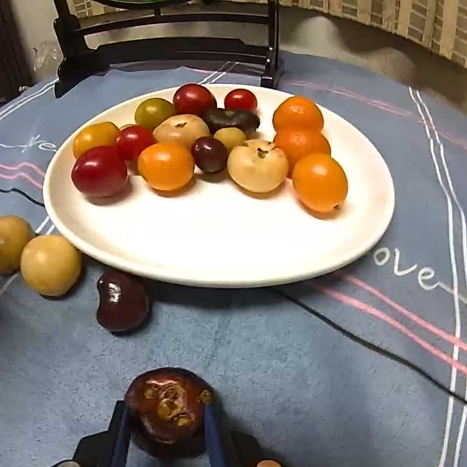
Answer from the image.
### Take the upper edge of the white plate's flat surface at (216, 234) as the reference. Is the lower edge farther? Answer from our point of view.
No

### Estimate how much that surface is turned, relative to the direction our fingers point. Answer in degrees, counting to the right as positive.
-11

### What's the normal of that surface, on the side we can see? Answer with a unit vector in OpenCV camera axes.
(0.02, -0.71, -0.71)

